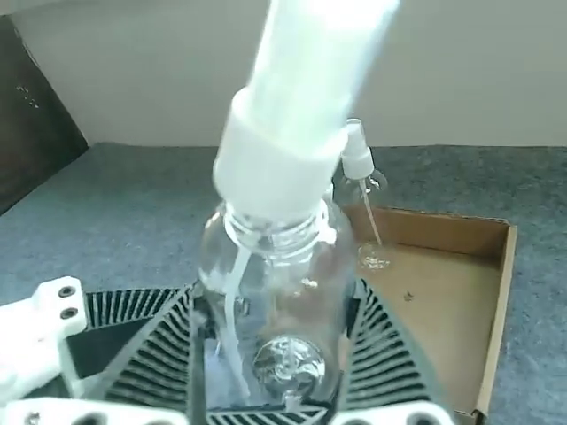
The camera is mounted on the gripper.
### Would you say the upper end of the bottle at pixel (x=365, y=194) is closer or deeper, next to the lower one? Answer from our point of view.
Closer.

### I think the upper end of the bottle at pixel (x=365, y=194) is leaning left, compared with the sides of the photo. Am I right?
Yes.

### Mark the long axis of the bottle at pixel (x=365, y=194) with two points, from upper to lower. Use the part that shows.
(x=347, y=119) and (x=382, y=268)

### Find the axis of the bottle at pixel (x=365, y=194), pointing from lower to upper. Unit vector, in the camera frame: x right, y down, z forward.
x=-0.31, y=-0.75, z=-0.59

